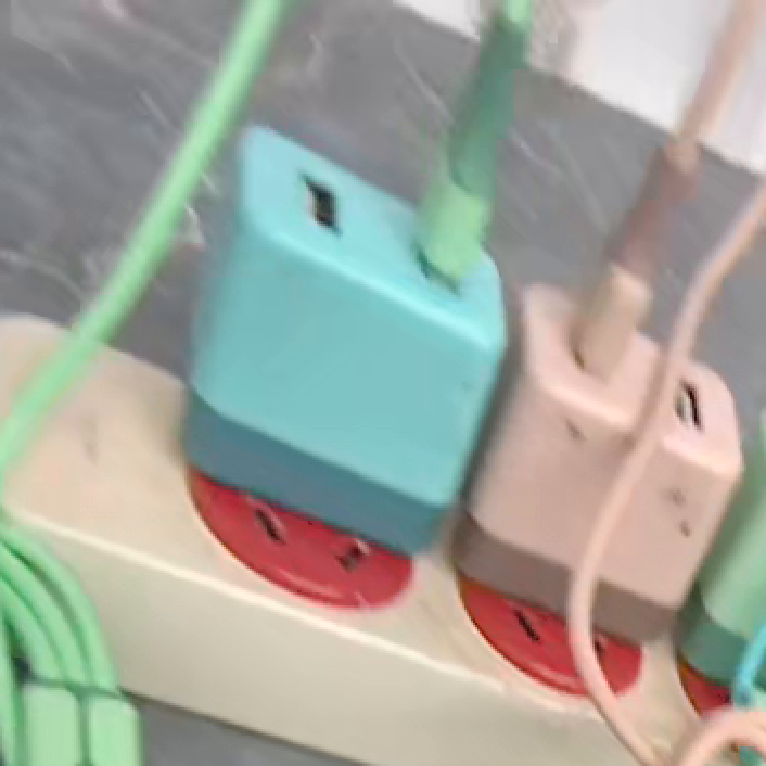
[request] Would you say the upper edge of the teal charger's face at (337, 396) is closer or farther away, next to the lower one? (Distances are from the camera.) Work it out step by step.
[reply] Normal (right, down, forward): (-0.06, 0.54, -0.84)
Result: Closer.
